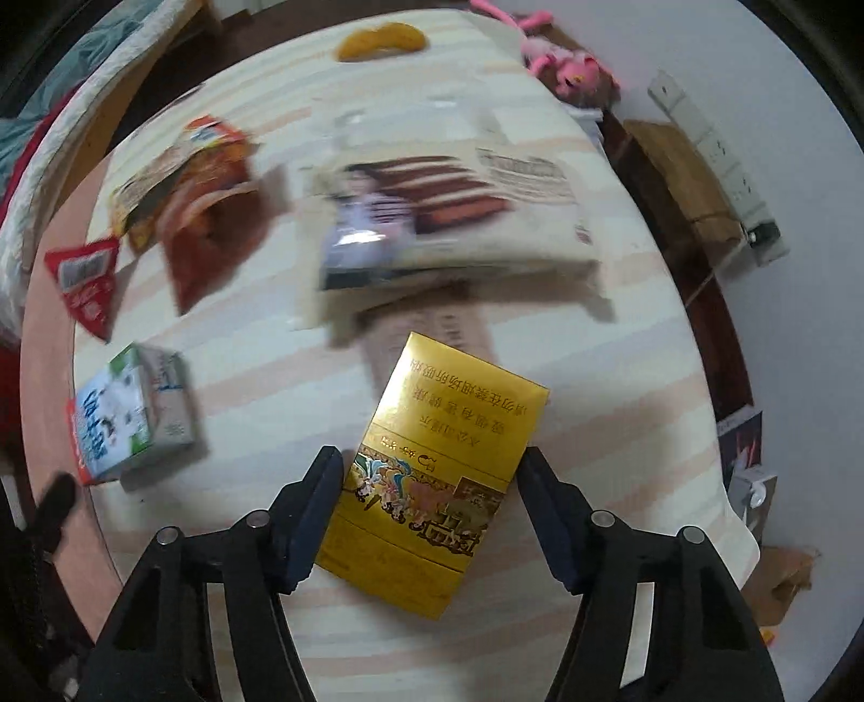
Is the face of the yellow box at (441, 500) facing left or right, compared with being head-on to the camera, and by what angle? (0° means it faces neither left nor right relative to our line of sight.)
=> 3° left
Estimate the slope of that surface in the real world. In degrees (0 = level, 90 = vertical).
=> 5°
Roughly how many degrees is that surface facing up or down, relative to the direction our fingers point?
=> 25° up
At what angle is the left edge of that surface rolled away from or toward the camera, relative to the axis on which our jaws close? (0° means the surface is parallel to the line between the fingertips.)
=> 5° away
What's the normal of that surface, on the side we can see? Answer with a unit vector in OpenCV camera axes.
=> [-0.07, -0.22, -0.97]
